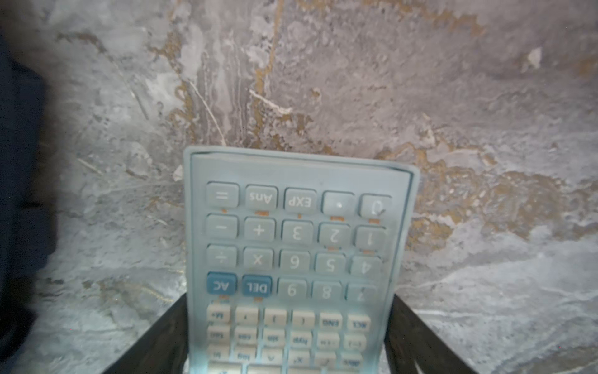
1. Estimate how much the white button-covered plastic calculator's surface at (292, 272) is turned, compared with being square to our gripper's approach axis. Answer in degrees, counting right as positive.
0
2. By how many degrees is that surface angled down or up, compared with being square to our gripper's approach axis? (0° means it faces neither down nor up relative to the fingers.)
15 deg up
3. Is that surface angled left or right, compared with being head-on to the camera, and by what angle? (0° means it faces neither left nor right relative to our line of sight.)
3 deg right
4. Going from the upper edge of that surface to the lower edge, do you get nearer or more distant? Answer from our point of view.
more distant
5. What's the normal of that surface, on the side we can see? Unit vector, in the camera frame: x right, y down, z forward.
x=0.08, y=0.22, z=-0.97
